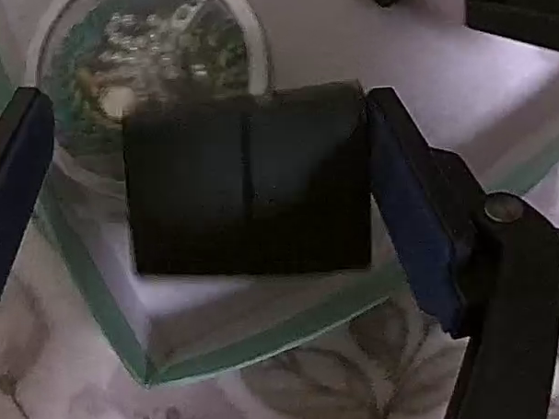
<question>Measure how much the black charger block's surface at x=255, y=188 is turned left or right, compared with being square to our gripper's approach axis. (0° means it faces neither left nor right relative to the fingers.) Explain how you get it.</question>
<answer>Normal (right, down, forward): [-0.09, 0.29, -0.95]
Fingers: [-0.13, -0.66, 0.74]
Result: Left by 15°.</answer>
